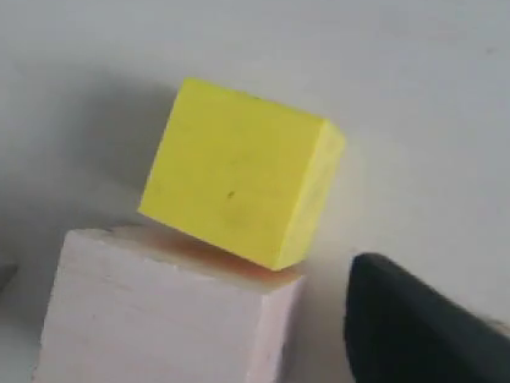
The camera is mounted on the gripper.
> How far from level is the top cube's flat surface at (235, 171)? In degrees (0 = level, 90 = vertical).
1 deg.
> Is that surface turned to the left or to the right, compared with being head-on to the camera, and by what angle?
17 deg left.
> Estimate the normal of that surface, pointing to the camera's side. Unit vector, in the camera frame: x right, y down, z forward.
(-0.27, -0.05, -0.96)
